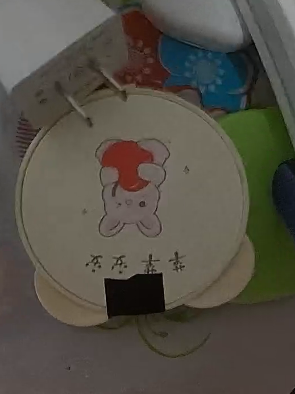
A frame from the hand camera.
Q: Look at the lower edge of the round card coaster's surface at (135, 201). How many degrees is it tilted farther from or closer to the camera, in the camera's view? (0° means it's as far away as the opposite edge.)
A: 2° closer.
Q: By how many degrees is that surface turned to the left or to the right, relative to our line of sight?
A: 0°.
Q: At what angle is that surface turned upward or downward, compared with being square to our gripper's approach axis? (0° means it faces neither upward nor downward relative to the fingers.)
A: 41° up.
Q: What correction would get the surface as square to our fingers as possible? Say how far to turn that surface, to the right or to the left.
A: Turn it 3° right.
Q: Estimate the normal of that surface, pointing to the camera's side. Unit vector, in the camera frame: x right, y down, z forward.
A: [0.03, -0.05, -1.00]
